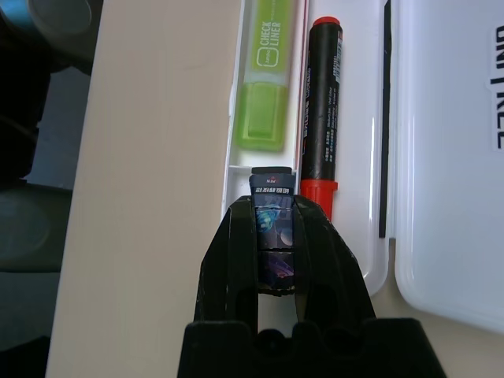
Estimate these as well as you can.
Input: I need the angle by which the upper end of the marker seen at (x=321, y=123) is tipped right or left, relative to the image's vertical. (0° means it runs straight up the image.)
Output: 3 degrees right
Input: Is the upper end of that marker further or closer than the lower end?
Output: further
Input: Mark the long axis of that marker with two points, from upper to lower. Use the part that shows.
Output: (x=326, y=16) and (x=316, y=218)
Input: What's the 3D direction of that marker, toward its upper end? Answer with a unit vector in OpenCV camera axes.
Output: (0.08, -0.99, 0.12)
